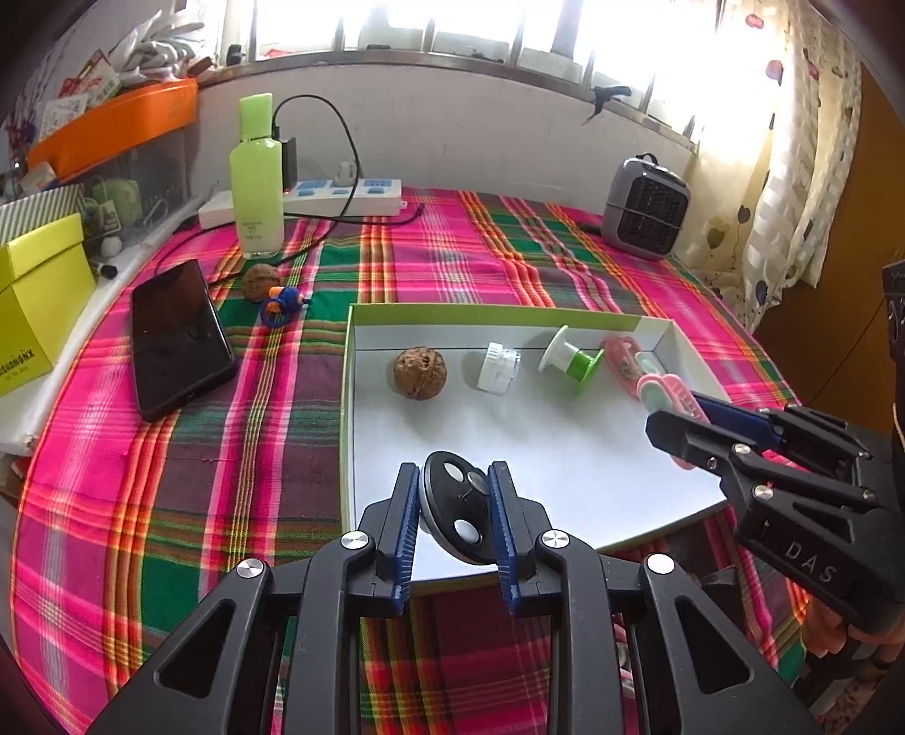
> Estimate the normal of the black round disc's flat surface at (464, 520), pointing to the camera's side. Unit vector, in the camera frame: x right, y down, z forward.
x=0.60, y=-0.55, z=-0.58
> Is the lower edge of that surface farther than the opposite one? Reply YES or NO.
NO
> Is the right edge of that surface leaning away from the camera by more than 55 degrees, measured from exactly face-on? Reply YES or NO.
NO
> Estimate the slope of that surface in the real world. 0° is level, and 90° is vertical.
29 degrees
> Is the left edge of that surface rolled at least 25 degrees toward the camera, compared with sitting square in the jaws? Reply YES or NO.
YES
